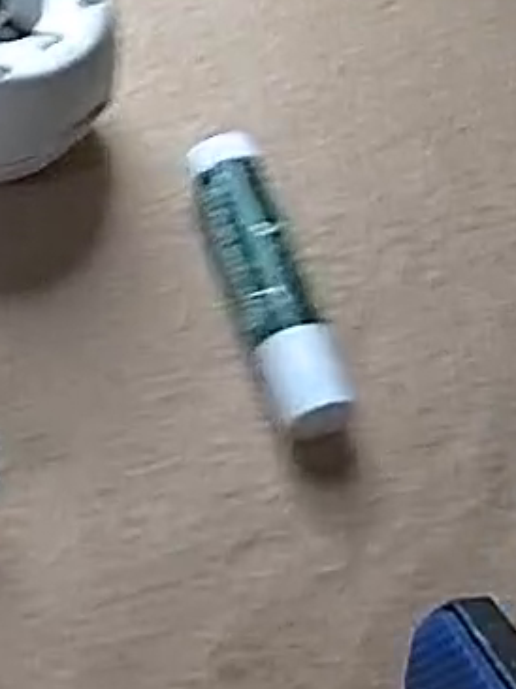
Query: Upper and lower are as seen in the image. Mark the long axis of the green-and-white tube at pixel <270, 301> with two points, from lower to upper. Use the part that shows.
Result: <332, 464> and <204, 139>
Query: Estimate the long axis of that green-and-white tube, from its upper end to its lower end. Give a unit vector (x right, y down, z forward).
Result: [0.32, 0.84, -0.44]
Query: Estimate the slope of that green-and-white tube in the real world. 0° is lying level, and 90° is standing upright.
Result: 2°
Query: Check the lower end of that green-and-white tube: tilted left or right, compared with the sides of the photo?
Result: Right
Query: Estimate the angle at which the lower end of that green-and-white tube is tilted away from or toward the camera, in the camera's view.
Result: Toward by 29°
